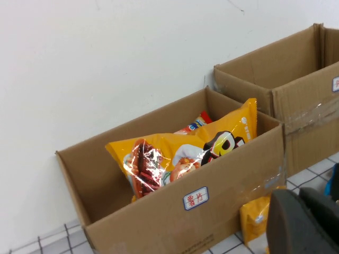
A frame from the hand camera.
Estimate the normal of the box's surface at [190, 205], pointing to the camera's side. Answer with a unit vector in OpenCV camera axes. (0.46, 0.37, -0.81)
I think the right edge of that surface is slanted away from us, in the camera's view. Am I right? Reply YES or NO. YES
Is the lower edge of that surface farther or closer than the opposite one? farther
